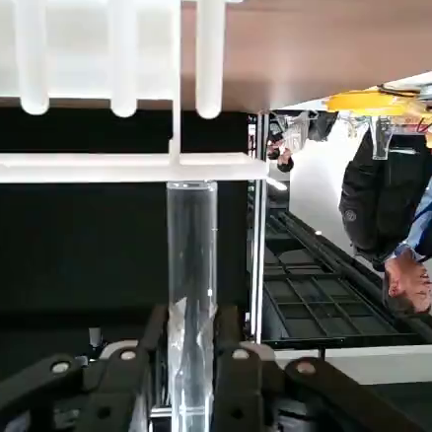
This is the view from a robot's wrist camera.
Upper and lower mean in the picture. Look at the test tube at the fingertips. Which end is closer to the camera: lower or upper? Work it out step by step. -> Ends: lower (191, 431); upper (190, 181)
Axis, upper to lower (right, down, forward): x=0.00, y=0.99, z=0.15
Result: upper
